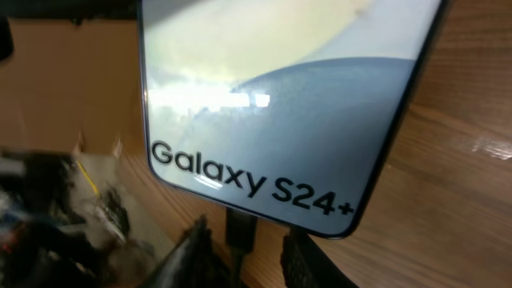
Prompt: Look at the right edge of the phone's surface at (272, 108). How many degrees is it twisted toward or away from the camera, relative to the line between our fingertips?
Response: toward by 17°

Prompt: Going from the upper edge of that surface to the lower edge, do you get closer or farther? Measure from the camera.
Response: farther

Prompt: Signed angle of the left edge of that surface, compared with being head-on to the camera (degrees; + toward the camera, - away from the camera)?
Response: -14

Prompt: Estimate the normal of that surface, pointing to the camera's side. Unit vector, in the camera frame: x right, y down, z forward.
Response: (-0.29, 0.37, -0.88)

